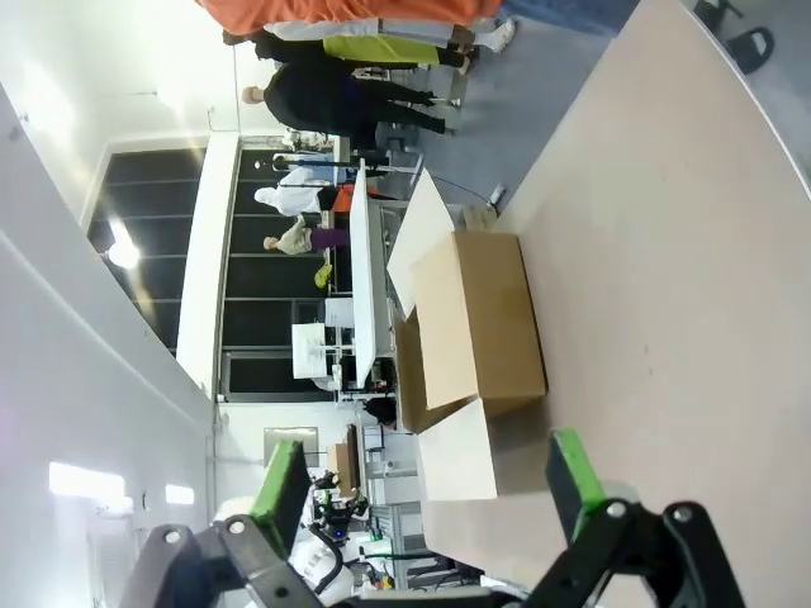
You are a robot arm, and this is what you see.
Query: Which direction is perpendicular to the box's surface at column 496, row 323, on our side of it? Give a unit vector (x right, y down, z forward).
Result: x=0.24, y=-0.39, z=-0.89
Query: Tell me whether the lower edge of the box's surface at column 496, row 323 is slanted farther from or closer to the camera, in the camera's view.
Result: closer to the camera
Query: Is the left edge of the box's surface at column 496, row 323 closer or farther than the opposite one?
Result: closer
